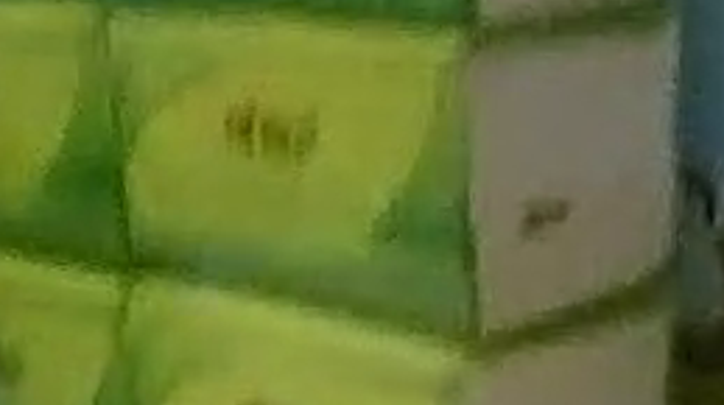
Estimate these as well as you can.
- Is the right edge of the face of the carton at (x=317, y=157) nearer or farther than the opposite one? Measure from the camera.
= nearer
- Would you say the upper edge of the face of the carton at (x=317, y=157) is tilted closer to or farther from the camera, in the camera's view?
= closer to the camera
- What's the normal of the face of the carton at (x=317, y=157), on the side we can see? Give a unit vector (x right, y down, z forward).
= [-0.67, 0.18, -0.72]
